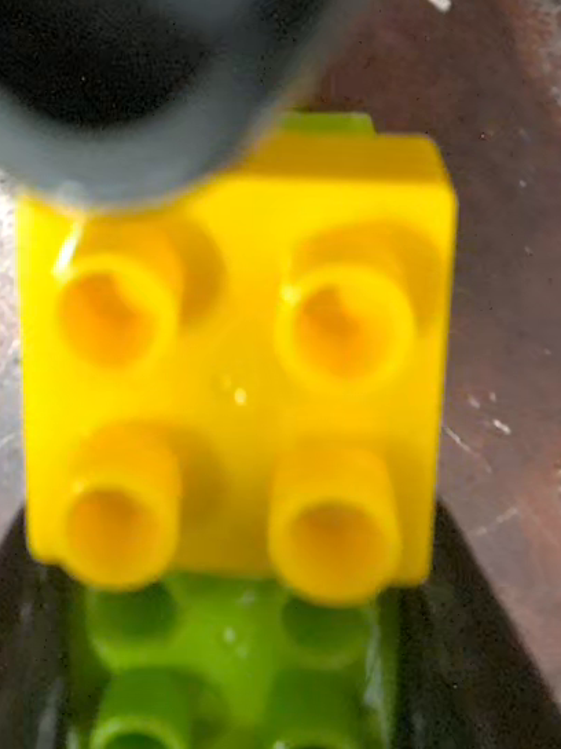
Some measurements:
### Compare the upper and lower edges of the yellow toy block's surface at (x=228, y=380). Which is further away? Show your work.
Normal (right, down, forward): (0.03, 0.49, -0.87)
Result: Lower.

